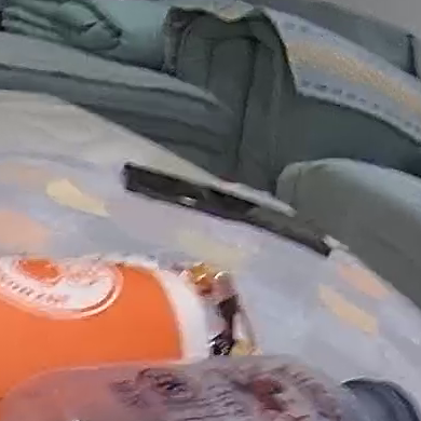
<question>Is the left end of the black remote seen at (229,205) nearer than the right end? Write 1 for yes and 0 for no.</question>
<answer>1</answer>
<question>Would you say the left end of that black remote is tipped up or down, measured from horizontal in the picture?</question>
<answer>Up</answer>
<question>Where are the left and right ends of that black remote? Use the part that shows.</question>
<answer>(122,176) and (332,242)</answer>
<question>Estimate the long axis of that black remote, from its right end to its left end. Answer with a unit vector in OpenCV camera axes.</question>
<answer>(-0.94, -0.22, -0.28)</answer>
